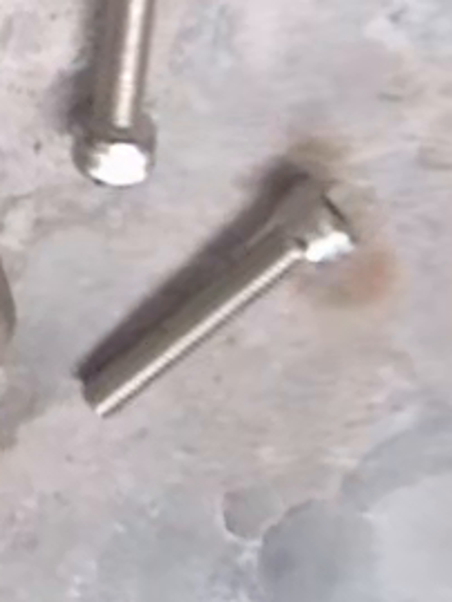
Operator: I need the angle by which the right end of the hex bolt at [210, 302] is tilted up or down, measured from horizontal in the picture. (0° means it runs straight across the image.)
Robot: 38° up.
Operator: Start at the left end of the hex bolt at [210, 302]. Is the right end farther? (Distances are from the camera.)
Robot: Nope.
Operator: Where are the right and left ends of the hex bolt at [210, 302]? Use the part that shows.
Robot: [337, 202] and [86, 401]
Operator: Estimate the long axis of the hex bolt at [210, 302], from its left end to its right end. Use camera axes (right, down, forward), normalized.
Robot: (0.77, -0.60, -0.22)
